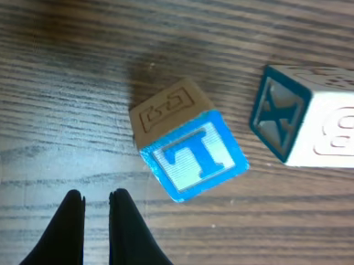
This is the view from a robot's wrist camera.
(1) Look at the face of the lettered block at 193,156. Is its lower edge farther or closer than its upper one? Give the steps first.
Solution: Normal (right, down, forward): [0.20, 0.46, -0.87]
Result: Farther
